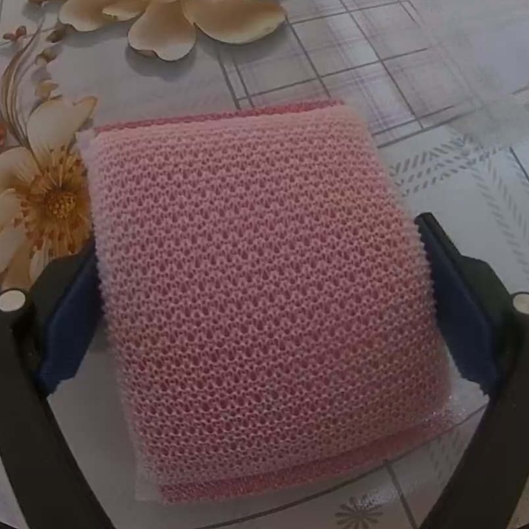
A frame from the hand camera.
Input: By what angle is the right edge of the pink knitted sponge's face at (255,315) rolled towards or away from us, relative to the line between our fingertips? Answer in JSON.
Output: {"direction": "away", "degrees": 7}
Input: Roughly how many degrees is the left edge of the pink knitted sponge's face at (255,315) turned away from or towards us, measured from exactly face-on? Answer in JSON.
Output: {"direction": "towards", "degrees": 7}
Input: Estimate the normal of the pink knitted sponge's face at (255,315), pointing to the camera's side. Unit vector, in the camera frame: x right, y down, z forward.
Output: [0.14, -0.10, -0.98]
